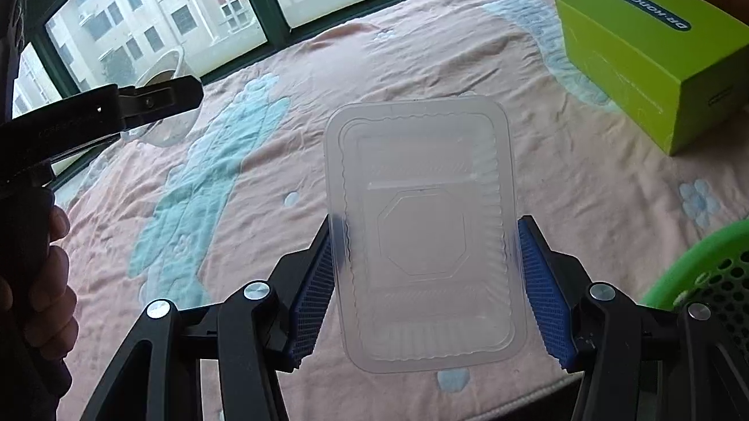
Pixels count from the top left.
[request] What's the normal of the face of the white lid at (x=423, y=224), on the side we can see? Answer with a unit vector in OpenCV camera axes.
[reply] (-0.09, 0.06, -0.99)
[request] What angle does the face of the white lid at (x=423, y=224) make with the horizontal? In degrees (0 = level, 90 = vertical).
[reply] 43 degrees
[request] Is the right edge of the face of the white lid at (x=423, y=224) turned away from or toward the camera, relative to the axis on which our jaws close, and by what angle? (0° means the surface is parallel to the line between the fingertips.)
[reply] away from the camera by 3 degrees
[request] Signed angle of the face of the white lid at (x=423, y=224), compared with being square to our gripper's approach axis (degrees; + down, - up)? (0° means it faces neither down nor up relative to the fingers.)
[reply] -24
